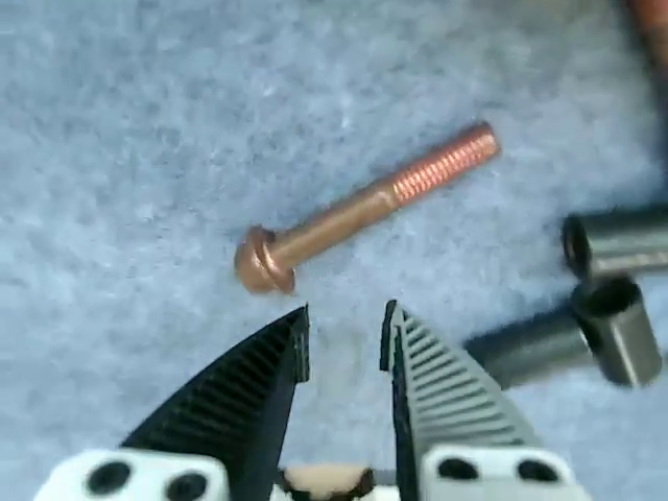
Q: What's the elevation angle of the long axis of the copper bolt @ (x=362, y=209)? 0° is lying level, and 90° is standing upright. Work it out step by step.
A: Ends: right (x=495, y=133); left (x=238, y=279)
Axis, left to right (right, down, forward): [0.84, -0.46, -0.28]
Up: [-0.02, 0.59, -0.81]
Result: 3 deg
